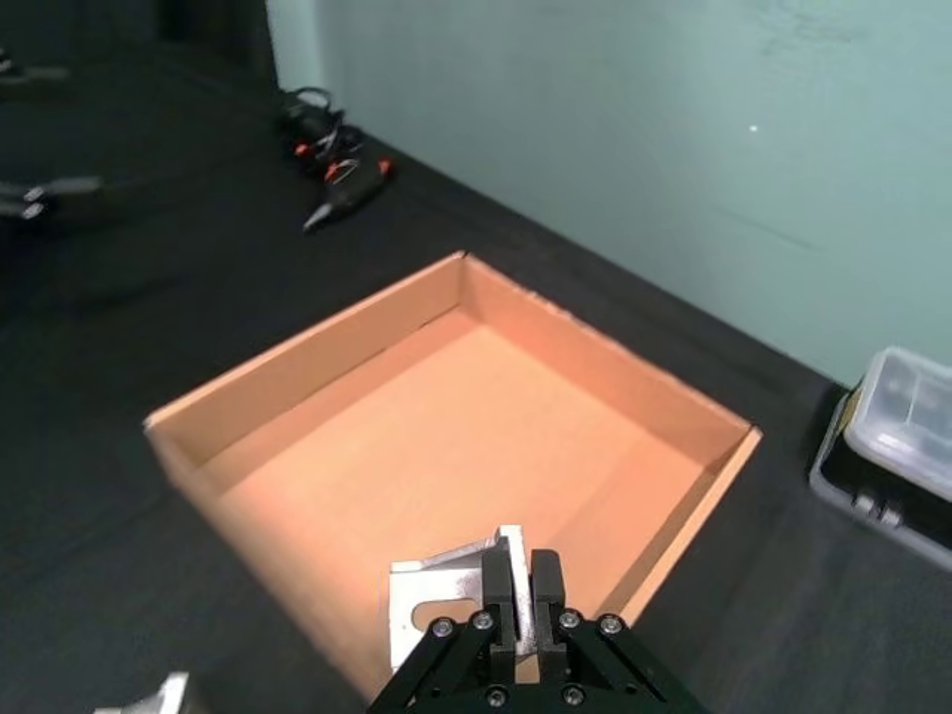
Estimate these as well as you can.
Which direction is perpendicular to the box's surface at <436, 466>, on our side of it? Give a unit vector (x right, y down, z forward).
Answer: (0.12, -0.72, -0.68)
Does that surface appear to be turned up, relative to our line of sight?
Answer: Yes
